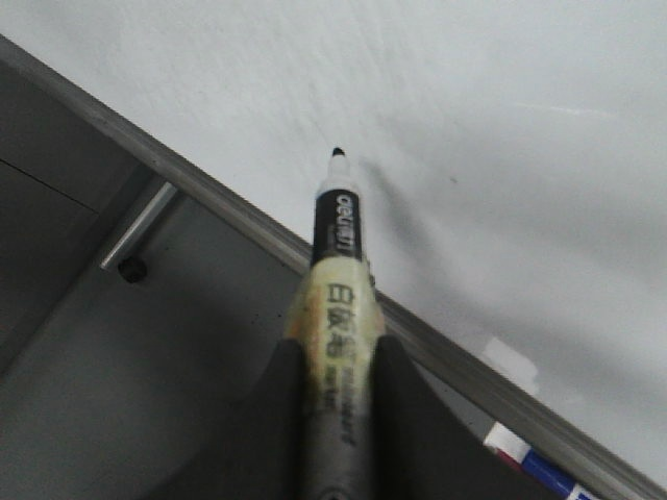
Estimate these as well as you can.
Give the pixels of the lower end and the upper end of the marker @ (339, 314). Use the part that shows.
(339, 499) and (339, 148)
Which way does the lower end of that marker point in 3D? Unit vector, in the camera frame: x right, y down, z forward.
(-0.01, 0.68, -0.73)
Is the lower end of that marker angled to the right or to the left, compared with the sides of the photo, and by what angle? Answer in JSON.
{"direction": "none", "degrees": 0}
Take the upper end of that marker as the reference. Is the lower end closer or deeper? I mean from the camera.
closer
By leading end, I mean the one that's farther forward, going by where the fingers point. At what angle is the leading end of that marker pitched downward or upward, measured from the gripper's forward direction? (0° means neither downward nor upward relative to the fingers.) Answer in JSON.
{"direction": "up", "degrees": 21}
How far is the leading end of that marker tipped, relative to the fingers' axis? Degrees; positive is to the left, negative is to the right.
-2
